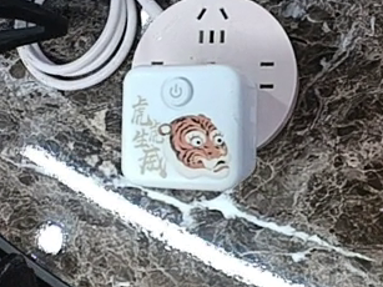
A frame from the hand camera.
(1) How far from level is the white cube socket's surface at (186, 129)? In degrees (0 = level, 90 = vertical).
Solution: 2°
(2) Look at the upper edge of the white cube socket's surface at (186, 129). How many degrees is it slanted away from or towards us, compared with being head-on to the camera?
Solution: 1° towards us
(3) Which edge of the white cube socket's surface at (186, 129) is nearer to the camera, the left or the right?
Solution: the right edge
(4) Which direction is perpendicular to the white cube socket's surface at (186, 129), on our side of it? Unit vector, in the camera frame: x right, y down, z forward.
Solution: x=-0.25, y=0.04, z=-0.97
